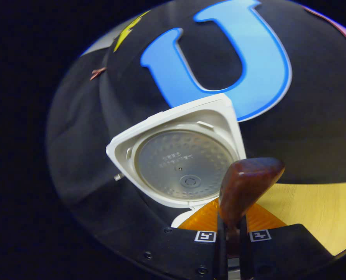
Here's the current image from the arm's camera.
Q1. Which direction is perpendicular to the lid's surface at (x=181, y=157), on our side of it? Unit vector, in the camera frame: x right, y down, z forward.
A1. x=-0.22, y=0.44, z=-0.87

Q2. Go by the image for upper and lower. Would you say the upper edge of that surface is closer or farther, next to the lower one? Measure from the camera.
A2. closer

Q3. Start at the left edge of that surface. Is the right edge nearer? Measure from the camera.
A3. yep

